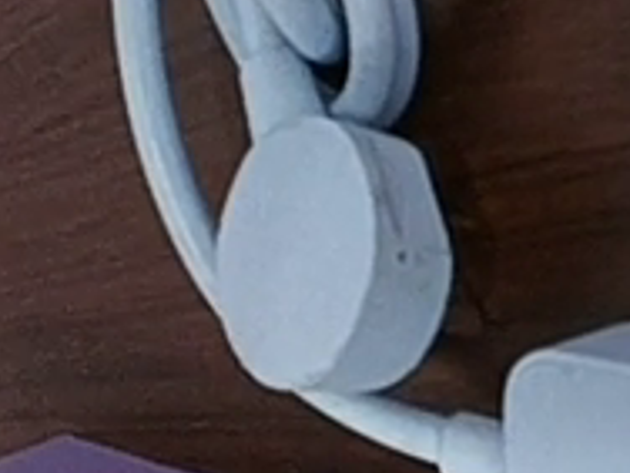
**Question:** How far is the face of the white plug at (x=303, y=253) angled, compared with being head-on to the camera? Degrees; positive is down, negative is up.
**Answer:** -7

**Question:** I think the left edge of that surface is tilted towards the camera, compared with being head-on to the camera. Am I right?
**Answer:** no

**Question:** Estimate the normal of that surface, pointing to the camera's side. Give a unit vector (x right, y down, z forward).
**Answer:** x=-0.73, y=-0.10, z=-0.68

